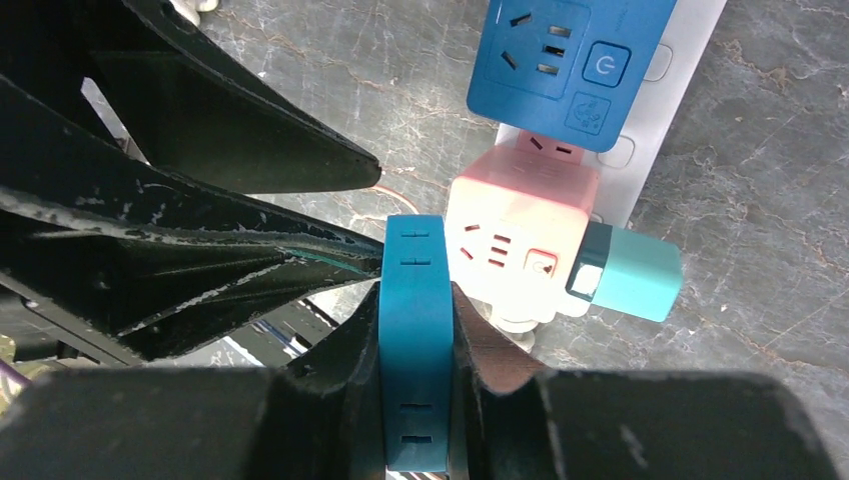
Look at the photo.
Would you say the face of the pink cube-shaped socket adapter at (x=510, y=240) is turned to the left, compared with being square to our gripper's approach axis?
Yes
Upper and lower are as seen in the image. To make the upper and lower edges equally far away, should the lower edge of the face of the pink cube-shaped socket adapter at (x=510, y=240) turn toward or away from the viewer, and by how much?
Turn it 24° toward the viewer
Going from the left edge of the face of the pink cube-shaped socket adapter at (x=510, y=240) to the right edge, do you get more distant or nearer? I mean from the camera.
Nearer
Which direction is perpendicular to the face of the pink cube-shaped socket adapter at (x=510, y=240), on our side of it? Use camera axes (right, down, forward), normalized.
(-0.40, 0.40, -0.82)
